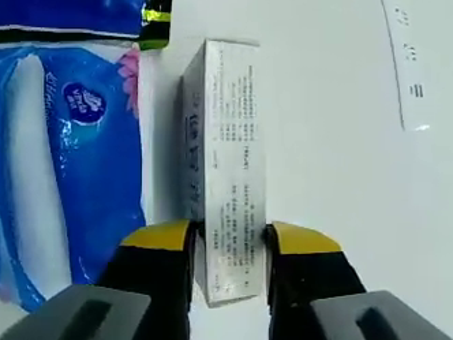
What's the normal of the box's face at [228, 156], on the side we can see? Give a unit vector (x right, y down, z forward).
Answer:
(0.31, 0.07, -0.95)
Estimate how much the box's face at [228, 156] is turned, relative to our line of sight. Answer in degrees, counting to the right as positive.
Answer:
19
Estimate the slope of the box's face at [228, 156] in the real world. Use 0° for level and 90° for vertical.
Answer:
1°
